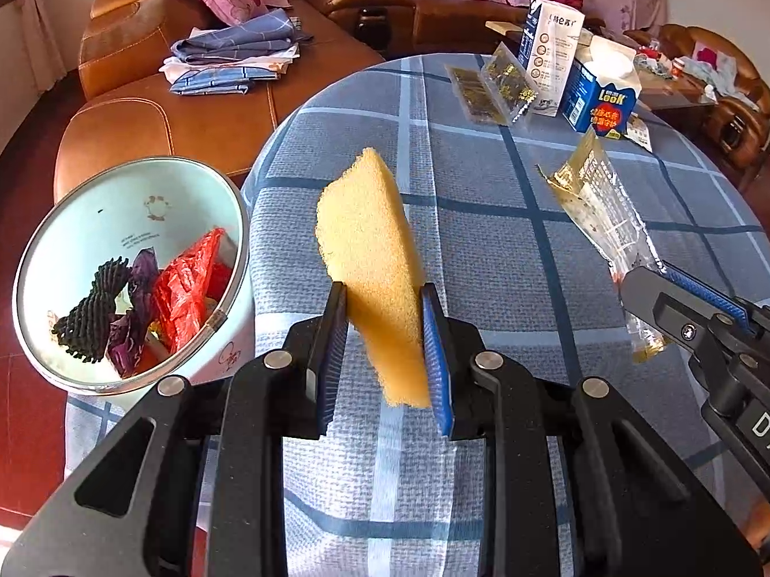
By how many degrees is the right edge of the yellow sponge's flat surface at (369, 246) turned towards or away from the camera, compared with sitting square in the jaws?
Towards by 17°.
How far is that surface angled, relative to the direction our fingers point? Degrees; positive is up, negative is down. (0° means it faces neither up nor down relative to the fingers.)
27
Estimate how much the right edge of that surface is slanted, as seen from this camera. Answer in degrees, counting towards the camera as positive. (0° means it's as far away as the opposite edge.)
19
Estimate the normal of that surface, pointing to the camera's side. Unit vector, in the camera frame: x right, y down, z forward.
x=-0.28, y=0.02, z=-0.96
